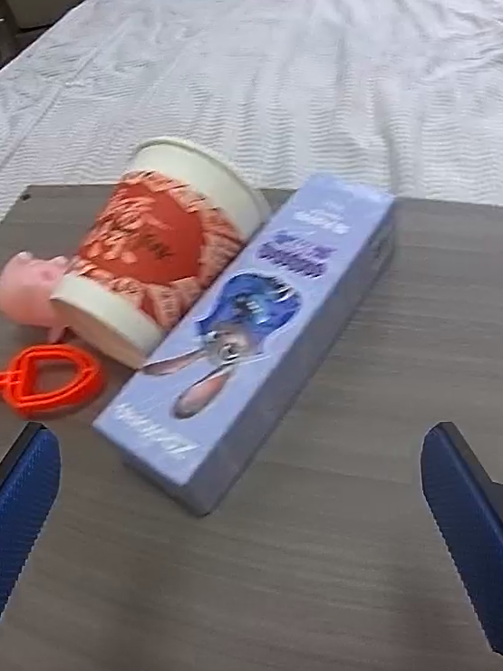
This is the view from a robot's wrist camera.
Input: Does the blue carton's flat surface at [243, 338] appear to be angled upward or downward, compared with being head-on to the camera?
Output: upward
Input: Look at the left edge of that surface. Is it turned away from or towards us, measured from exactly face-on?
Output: away from us
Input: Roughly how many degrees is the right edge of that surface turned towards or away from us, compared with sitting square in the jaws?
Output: 11° towards us
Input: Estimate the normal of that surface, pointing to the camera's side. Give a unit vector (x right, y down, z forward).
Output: [-0.17, -0.58, -0.80]
